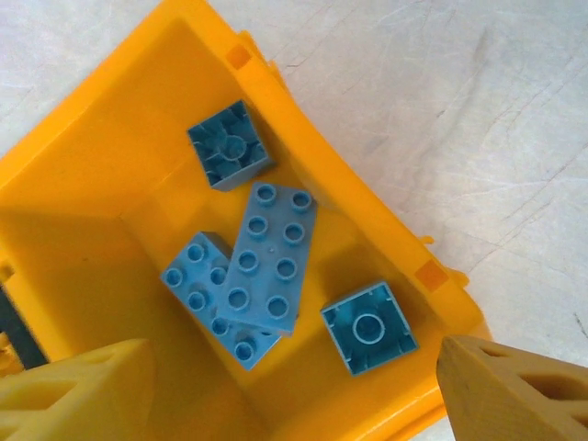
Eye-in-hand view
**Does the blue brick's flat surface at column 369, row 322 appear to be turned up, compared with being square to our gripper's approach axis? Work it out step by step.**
Normal (right, down, forward): [-0.16, 0.03, -0.99]
Fingers: [-0.01, -0.44, 0.90]
Result: Yes

